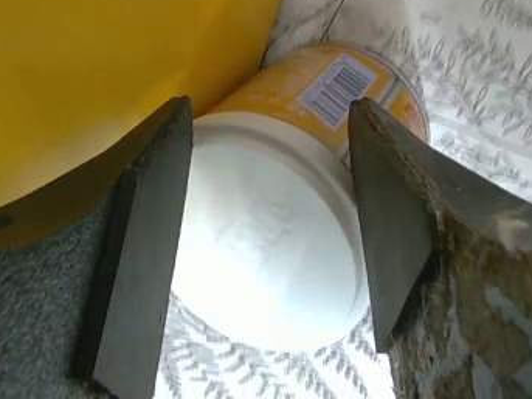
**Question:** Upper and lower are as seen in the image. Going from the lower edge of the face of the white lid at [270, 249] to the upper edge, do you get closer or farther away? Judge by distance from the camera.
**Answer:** Closer.

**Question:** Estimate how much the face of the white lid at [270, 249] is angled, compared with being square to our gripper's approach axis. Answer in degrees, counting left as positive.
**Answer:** 27

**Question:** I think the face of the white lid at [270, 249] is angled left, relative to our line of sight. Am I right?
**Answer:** Yes.

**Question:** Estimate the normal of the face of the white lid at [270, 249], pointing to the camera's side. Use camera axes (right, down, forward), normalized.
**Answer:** [-0.41, 0.51, -0.76]

